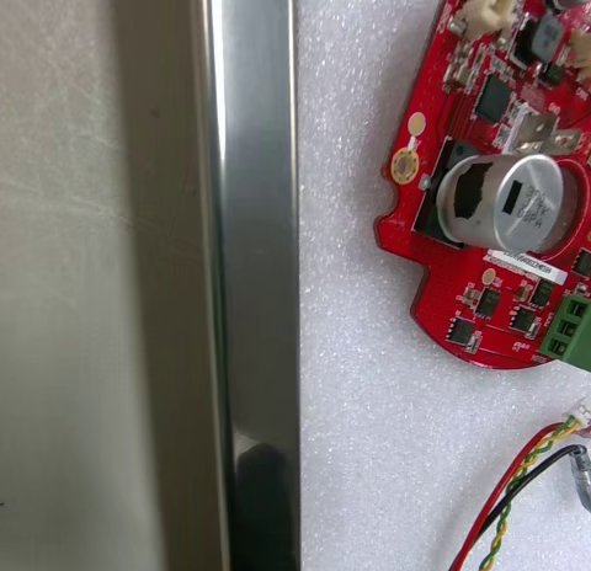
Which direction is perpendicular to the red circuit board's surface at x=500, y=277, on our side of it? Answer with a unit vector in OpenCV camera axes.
x=0.40, y=0.06, z=-0.92
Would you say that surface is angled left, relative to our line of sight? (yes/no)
No.
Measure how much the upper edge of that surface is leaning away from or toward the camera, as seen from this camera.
6 degrees toward.
